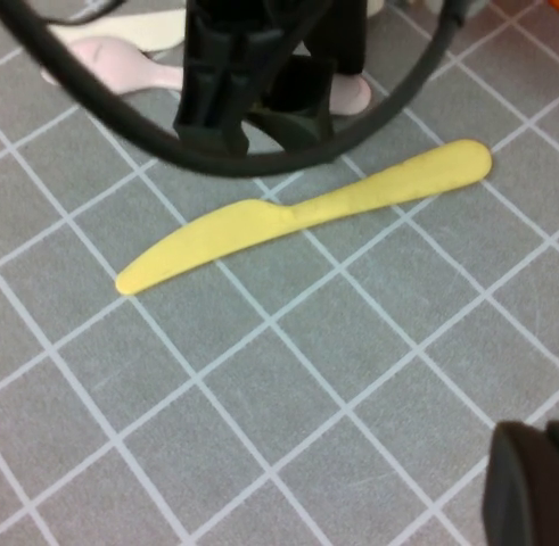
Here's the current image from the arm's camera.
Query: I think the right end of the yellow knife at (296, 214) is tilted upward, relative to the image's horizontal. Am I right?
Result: yes
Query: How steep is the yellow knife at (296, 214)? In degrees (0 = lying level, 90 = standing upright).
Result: 1 degree
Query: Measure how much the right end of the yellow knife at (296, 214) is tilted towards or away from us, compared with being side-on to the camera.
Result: away by 9 degrees
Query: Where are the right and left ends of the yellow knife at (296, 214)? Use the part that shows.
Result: (491, 155) and (110, 271)
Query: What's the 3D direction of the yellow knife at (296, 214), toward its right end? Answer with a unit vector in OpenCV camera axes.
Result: (0.95, -0.30, 0.11)
